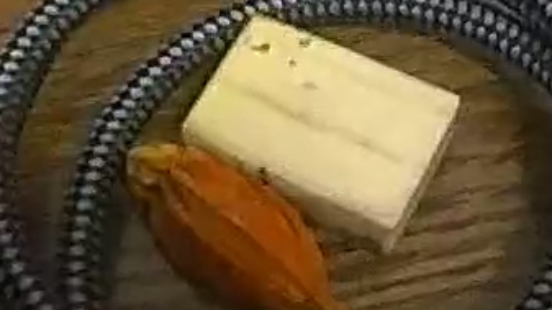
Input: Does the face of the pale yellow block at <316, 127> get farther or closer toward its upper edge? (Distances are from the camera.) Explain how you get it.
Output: Normal (right, down, forward): x=-0.02, y=-0.44, z=-0.90
Result: farther
